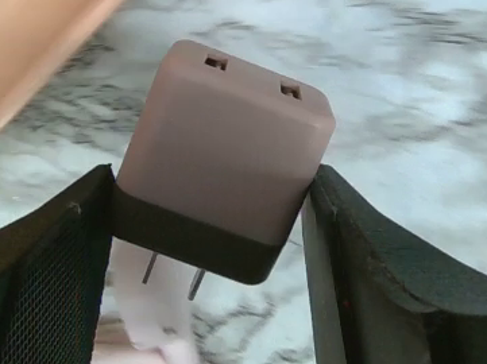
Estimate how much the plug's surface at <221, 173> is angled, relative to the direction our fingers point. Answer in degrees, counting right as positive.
-3
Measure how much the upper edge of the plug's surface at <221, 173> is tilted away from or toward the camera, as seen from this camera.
toward by 24 degrees
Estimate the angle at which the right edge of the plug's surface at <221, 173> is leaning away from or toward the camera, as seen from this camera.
toward by 3 degrees
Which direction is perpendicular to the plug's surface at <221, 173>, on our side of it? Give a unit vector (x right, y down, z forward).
(-0.02, 0.42, -0.91)
